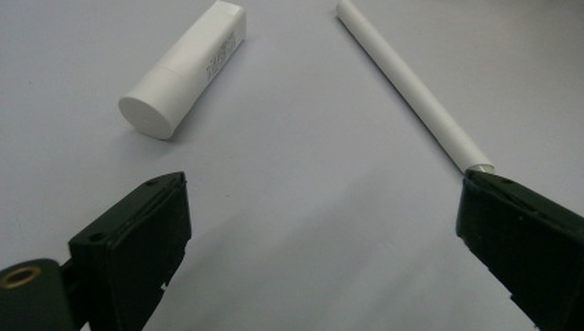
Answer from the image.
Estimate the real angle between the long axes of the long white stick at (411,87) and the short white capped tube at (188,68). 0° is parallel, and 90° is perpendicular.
40 degrees
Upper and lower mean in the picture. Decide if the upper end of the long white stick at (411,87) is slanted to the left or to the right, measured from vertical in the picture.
To the left
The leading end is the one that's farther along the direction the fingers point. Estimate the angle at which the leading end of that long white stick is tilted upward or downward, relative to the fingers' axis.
Upward by 44 degrees
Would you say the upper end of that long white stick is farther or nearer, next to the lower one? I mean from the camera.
Farther
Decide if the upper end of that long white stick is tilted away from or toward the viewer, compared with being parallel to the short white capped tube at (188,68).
Toward the viewer
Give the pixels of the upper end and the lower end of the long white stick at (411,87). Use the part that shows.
(340,0) and (483,178)
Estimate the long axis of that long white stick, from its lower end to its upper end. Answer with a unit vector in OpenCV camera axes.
(-0.38, -0.81, 0.45)
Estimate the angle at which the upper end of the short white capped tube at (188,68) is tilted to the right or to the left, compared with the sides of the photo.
To the right by 39 degrees
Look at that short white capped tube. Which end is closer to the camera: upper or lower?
The lower end
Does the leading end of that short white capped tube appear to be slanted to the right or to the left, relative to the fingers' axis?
To the right
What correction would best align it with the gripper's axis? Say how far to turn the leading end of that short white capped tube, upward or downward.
Turn it downward by 37 degrees
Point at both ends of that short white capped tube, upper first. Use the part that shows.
(239,5) and (137,130)
